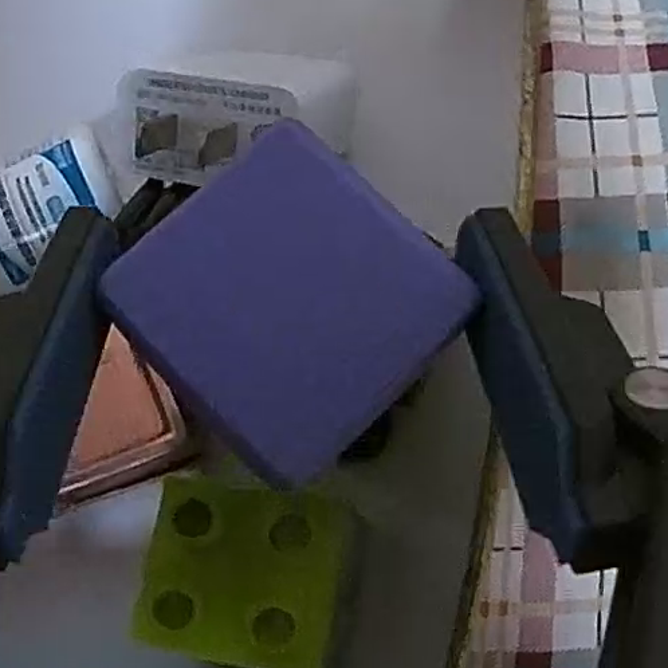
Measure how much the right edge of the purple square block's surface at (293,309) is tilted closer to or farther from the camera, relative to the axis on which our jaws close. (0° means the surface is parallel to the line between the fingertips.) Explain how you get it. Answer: Normal (right, down, forward): (0.06, -0.24, -0.97)
Line between the fingertips: (1.00, -0.01, 0.07)
Result: 0°
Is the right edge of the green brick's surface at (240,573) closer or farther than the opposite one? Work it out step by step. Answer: Normal (right, down, forward): (-0.11, -0.25, -0.96)
Result: closer
